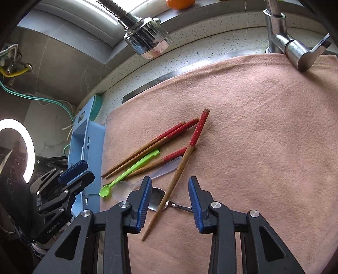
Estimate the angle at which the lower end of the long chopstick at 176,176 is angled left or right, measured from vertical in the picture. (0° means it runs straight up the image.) Left by 26 deg
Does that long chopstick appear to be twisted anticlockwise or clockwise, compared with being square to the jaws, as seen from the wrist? Clockwise
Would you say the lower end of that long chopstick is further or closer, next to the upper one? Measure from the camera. Further
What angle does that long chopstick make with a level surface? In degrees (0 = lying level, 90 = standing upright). 4 deg
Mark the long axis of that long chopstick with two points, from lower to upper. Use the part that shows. 142,241 and 207,109
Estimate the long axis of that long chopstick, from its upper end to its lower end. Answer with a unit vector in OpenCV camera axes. [-0.40, 0.91, 0.08]
